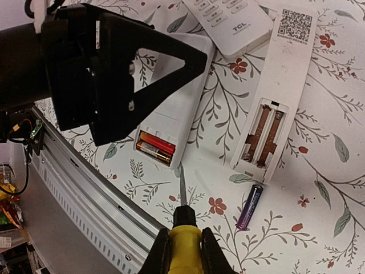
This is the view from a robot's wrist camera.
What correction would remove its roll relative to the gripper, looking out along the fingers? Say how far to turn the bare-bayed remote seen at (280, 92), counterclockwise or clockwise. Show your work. Ends: upper (298, 2); lower (250, 179)
Axis, lower to upper (right, down, forward): (0.25, -0.94, -0.24)
Fingers: (0.00, -0.43, 0.90)
Result: Turn it 16° counterclockwise.
